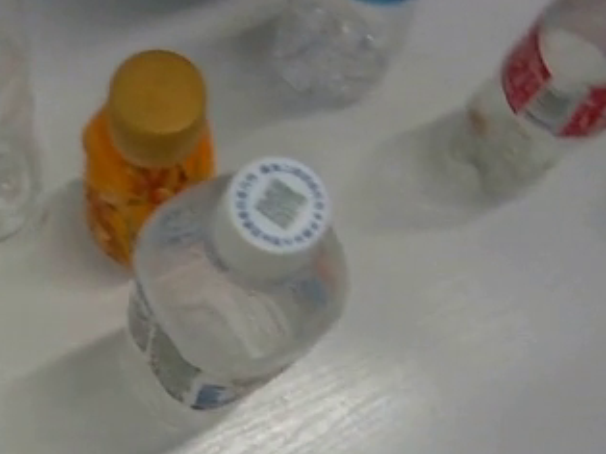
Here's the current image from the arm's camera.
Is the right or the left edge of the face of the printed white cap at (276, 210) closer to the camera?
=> left
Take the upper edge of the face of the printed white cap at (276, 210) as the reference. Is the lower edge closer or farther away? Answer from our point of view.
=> closer
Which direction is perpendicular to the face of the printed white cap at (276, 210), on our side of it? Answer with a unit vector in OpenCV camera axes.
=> (0.25, -0.36, -0.90)
